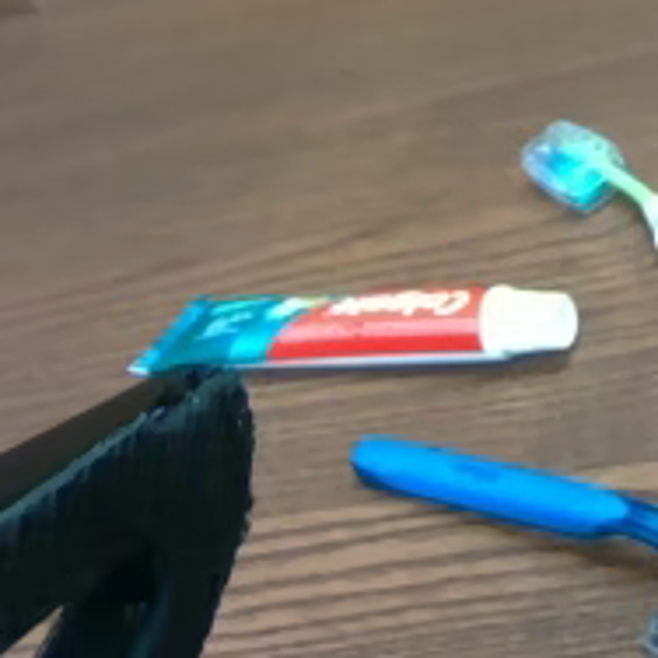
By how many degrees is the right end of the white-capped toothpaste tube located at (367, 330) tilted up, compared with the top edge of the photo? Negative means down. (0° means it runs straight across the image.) 2
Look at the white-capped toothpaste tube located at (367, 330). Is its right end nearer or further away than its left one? nearer
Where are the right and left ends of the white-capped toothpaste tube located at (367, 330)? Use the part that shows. (575, 323) and (133, 339)
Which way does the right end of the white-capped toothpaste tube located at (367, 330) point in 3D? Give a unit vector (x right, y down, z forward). x=0.80, y=0.00, z=-0.60
